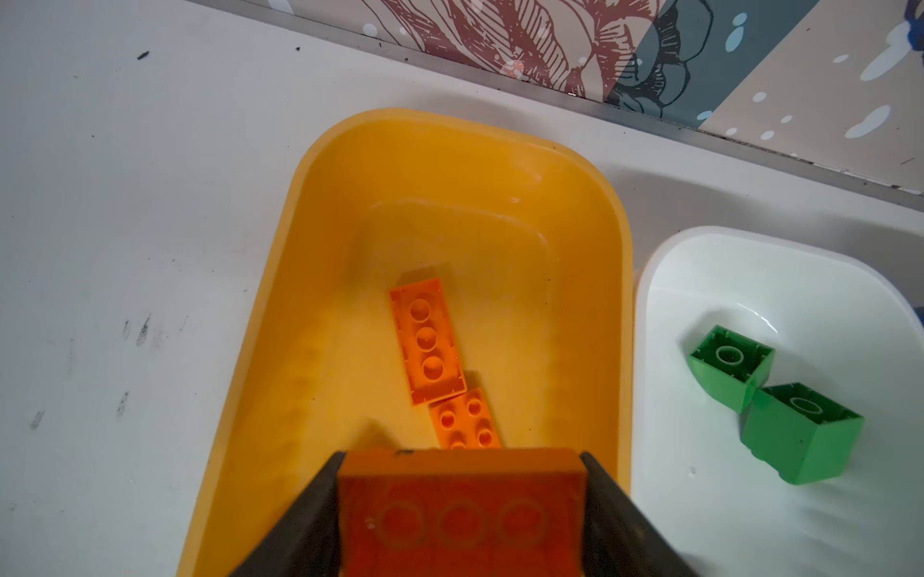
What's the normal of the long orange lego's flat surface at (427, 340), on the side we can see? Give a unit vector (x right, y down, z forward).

x=0.00, y=-0.16, z=-0.99

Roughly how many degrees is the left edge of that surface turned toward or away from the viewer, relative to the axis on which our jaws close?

away by 1 degree

